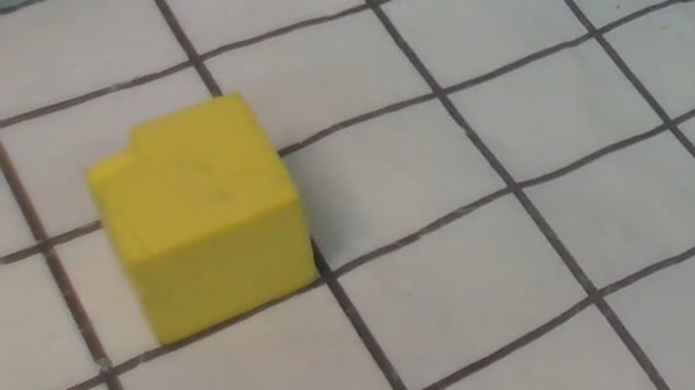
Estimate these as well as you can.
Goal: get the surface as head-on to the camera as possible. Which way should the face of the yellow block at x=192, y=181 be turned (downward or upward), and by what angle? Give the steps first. Normal (right, down, forward): x=-0.10, y=-0.60, z=-0.79
Result: Turn it 38° downward
